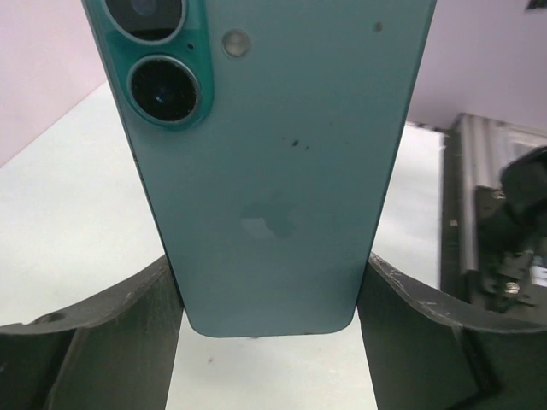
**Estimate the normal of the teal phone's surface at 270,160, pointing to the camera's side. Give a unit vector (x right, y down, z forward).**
(0.05, 0.65, -0.76)

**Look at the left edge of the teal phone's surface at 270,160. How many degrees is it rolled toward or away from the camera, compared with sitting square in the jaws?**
3 degrees toward.

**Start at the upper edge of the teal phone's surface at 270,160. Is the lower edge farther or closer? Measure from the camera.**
Farther.

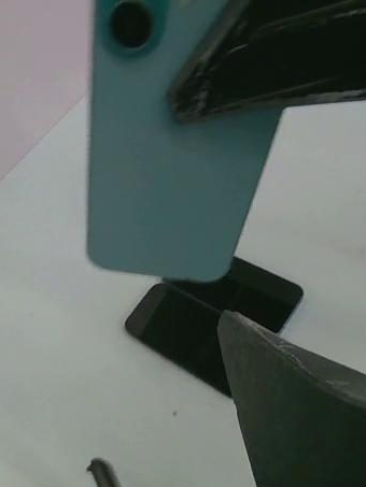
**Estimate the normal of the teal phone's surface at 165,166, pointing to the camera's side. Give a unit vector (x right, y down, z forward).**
(-0.06, 0.65, -0.76)

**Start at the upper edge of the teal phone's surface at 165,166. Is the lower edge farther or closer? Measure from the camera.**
Farther.

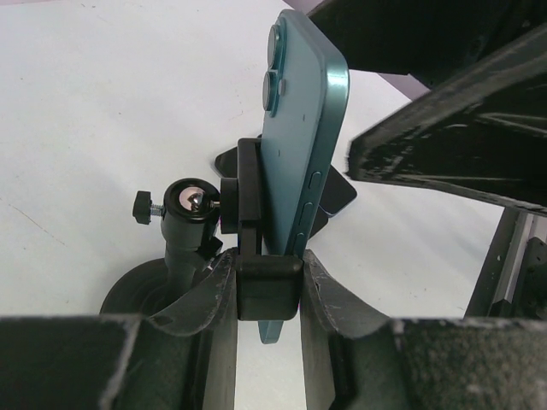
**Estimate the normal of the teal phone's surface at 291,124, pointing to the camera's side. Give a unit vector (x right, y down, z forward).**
(-0.96, 0.00, -0.26)

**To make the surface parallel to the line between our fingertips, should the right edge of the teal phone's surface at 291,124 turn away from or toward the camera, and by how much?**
Turn it 74 degrees away from the camera.

